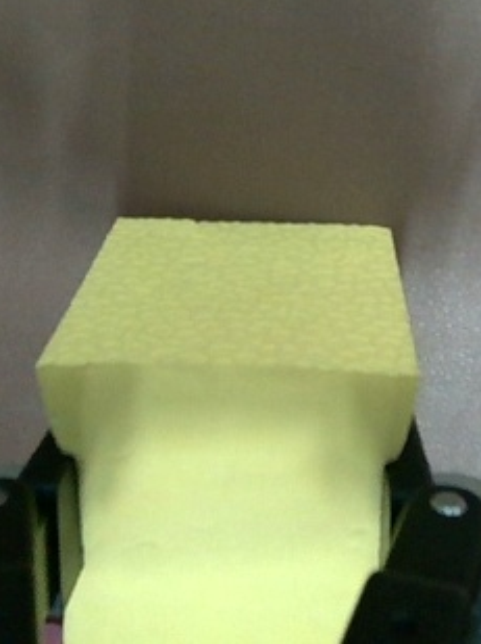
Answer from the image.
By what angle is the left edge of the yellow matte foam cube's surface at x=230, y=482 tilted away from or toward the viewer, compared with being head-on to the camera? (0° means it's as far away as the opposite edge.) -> 6 degrees away.
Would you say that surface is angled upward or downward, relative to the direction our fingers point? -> Down.
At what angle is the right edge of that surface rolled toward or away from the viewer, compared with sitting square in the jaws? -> 1 degree toward.
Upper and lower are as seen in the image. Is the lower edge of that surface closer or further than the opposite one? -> Further.
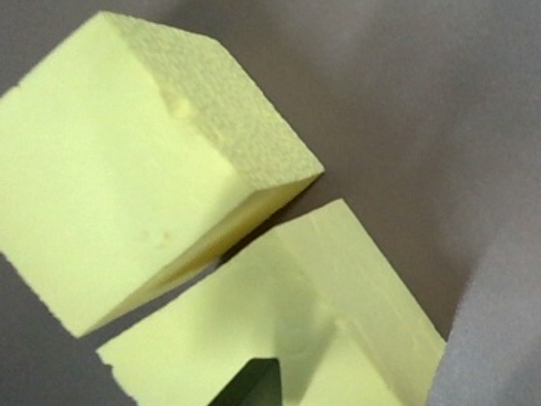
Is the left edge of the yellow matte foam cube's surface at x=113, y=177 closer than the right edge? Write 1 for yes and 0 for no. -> 0
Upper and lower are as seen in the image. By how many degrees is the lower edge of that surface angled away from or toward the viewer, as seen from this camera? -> 7 degrees away.
